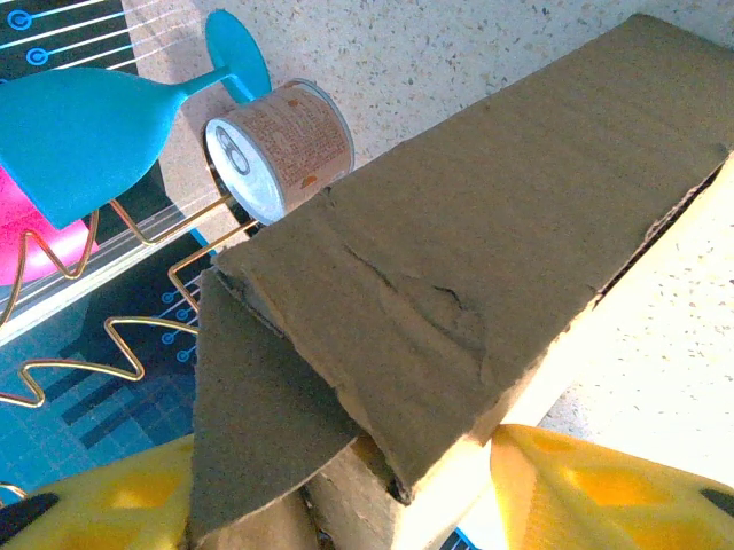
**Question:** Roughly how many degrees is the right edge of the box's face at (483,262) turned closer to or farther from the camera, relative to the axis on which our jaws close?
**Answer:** 3 degrees farther.

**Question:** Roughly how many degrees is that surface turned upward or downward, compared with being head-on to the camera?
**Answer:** 37 degrees up.

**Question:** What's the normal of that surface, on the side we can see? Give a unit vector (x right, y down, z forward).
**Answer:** x=0.03, y=-0.56, z=-0.83

